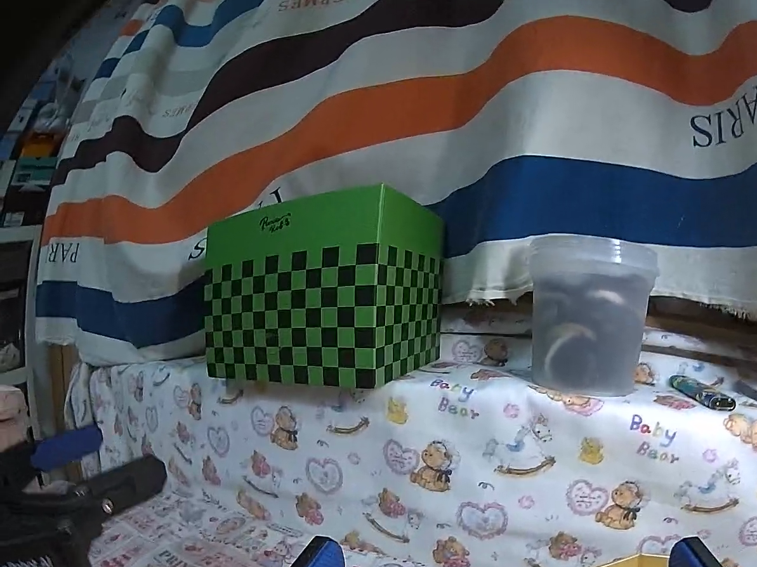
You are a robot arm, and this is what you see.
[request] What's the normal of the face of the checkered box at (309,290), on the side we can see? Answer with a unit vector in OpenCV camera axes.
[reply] (-0.46, -0.03, -0.89)
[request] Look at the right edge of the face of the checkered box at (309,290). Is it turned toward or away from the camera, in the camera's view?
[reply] toward the camera
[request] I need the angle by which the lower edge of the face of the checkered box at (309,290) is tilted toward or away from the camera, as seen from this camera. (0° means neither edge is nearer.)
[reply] 0°
